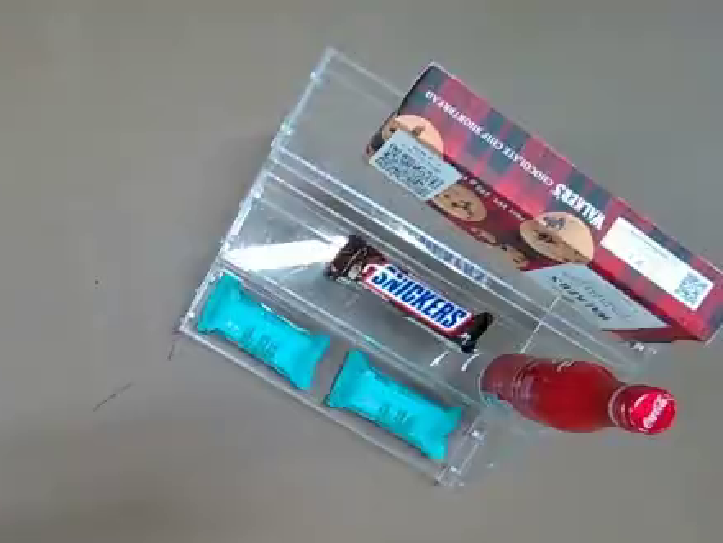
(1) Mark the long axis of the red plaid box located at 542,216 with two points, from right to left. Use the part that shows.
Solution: 708,338 and 395,107
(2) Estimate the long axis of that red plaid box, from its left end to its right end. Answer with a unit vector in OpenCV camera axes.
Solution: (0.80, 0.59, 0.12)
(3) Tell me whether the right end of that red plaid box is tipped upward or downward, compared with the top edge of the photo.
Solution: Downward.
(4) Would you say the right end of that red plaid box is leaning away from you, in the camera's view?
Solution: Yep.
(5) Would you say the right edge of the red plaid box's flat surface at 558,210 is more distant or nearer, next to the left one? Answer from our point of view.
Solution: More distant.
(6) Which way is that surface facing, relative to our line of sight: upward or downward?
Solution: Upward.
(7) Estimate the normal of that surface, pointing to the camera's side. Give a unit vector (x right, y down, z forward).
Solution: (0.22, -0.11, -0.97)
